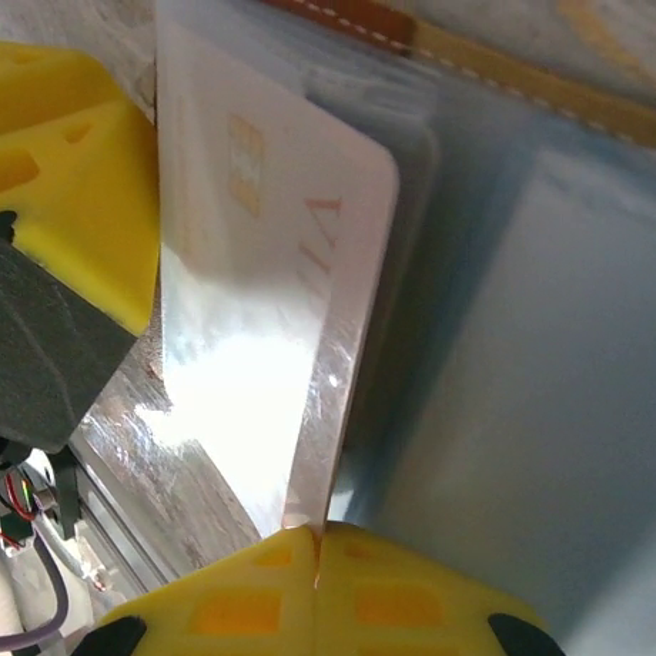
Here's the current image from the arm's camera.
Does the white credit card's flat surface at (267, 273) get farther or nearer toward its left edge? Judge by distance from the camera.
Farther.
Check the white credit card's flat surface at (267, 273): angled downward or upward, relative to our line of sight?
Downward.
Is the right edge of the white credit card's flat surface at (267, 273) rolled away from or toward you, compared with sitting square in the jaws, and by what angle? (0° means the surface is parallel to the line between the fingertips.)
52° toward me.
